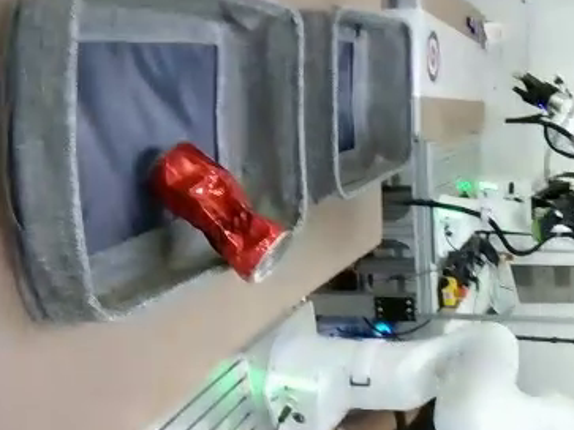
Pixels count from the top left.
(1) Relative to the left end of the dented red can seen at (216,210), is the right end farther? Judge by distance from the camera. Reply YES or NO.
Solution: NO
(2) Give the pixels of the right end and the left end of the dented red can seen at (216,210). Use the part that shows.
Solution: (273,266) and (161,154)
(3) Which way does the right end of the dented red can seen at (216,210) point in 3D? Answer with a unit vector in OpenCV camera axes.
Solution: (0.71, 0.65, -0.28)
